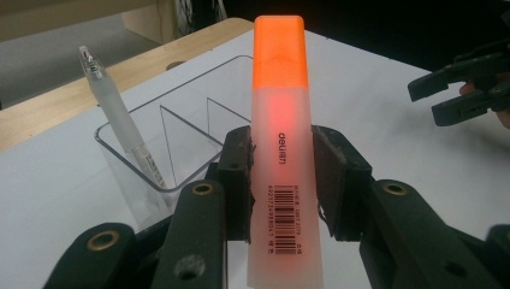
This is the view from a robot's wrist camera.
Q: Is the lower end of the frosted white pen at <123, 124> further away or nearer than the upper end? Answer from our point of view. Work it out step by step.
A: Ends: lower <160, 190>; upper <80, 47>
Axis, upper to lower (right, down, forward): x=0.29, y=0.86, z=0.42
Result: further away
